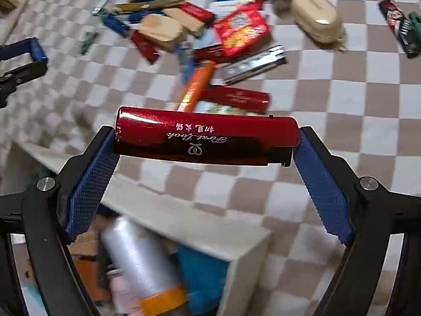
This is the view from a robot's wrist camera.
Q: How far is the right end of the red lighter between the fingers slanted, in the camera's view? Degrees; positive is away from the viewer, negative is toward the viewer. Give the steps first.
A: Ends: right (300, 144); left (114, 128)
Axis, left to right (right, down, forward): x=1.00, y=0.09, z=0.00
Result: -1
